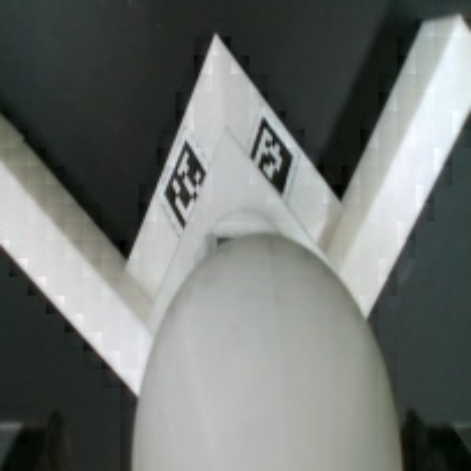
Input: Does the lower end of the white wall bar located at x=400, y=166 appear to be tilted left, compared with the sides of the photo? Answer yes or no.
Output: Yes
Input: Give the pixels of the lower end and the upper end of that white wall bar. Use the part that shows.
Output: x=346, y=292 and x=461, y=18
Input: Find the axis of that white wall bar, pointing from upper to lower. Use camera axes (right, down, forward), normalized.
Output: [-0.56, 0.82, 0.10]
